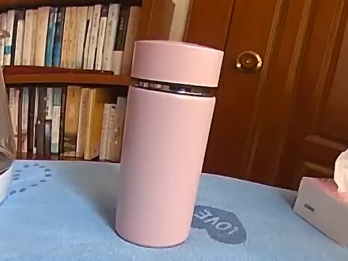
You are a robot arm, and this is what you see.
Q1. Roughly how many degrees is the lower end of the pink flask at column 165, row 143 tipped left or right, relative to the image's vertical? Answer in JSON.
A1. {"direction": "left", "degrees": 9}

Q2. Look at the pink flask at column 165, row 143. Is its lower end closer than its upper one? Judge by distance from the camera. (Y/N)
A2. N

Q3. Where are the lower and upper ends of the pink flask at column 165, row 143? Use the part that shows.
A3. column 149, row 246 and column 183, row 42

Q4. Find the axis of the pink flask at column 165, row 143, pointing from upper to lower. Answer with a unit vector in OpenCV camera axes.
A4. x=-0.16, y=0.96, z=0.21

